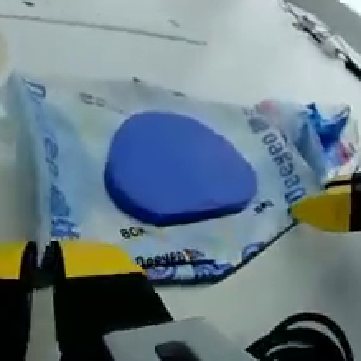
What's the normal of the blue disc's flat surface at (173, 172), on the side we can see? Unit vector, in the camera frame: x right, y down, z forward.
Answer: (0.54, -0.56, -0.62)
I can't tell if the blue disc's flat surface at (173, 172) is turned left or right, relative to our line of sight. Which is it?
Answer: Right.
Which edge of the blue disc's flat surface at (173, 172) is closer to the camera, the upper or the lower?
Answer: The lower edge.
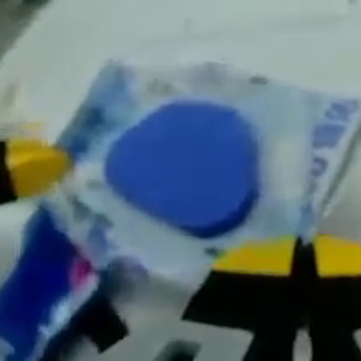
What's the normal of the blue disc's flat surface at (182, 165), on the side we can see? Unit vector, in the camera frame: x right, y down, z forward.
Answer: (-0.56, -0.48, -0.68)
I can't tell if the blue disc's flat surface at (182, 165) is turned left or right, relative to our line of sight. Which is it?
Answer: Left.
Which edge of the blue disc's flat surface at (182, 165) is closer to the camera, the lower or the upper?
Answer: The lower edge.
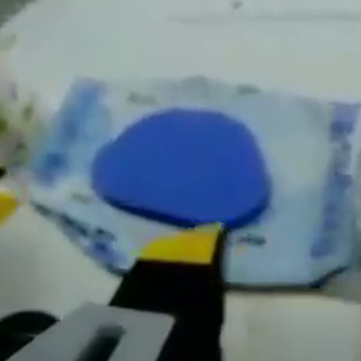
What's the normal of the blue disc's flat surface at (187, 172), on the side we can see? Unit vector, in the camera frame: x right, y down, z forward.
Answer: (-0.37, -0.52, -0.77)
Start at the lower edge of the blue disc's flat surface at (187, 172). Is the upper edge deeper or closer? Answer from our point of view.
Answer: Deeper.
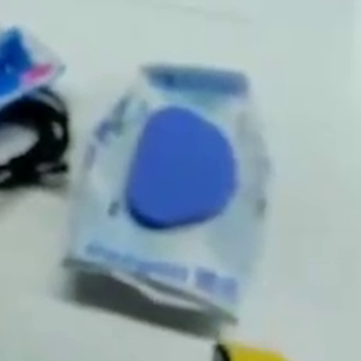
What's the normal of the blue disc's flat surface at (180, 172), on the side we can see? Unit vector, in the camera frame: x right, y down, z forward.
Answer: (0.13, -0.63, -0.76)
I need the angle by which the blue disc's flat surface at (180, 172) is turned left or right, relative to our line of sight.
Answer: 9° right.
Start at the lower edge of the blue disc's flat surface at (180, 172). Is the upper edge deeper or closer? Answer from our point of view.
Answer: Deeper.
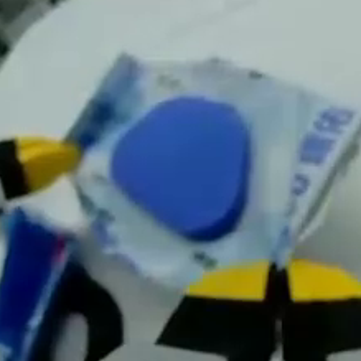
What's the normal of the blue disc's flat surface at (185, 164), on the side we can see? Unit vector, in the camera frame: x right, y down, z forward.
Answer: (-0.61, -0.44, -0.66)
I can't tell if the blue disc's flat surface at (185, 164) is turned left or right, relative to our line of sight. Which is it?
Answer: Left.
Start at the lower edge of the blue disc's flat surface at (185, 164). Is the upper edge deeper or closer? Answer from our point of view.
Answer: Deeper.
